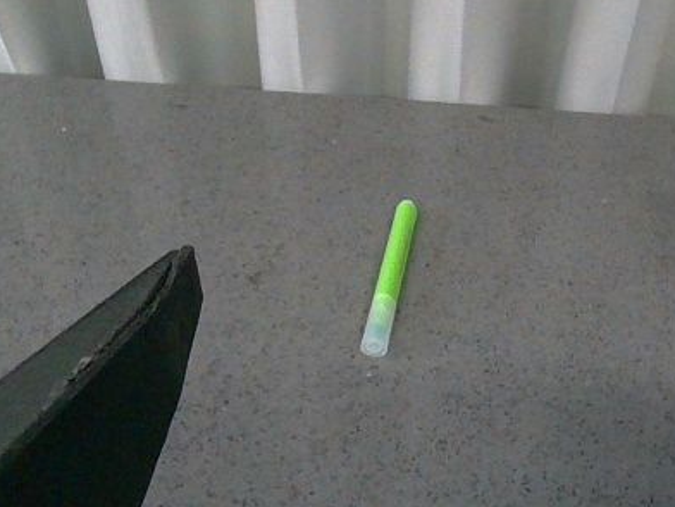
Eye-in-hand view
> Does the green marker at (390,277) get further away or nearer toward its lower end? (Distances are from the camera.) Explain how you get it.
Ends: lower (372,356); upper (408,200)
Axis, upper to lower (right, down, forward): x=-0.22, y=0.66, z=-0.71
Result: Nearer
